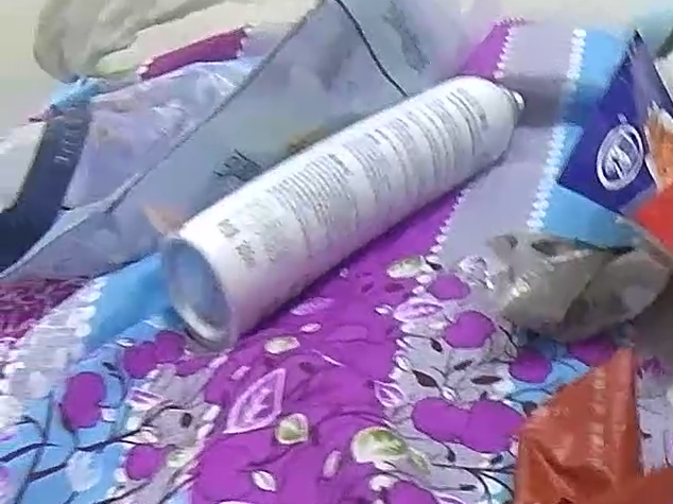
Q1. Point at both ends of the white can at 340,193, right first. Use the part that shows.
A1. 516,92 and 179,315

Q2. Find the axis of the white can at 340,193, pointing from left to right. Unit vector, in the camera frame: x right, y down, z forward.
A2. x=0.68, y=-0.47, z=0.57

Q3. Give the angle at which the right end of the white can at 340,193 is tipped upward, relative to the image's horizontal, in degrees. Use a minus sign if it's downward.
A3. 34

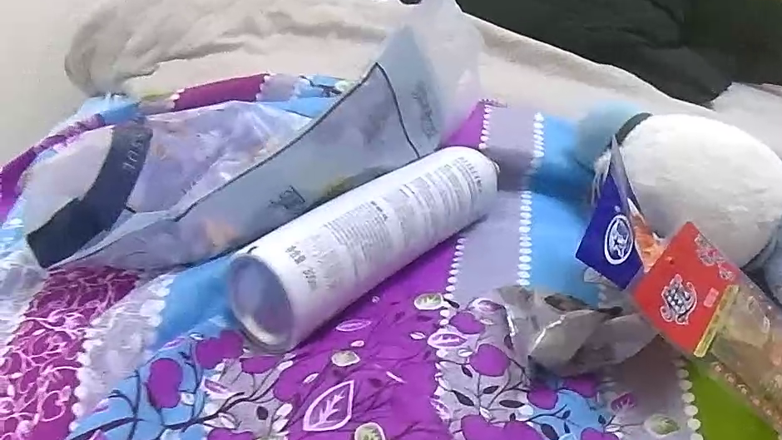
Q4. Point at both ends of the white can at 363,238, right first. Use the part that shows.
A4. 495,166 and 239,321

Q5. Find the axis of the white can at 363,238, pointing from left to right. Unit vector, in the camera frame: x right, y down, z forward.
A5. x=0.62, y=-0.34, z=0.70

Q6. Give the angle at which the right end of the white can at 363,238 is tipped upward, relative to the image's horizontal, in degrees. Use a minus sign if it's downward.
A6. 31

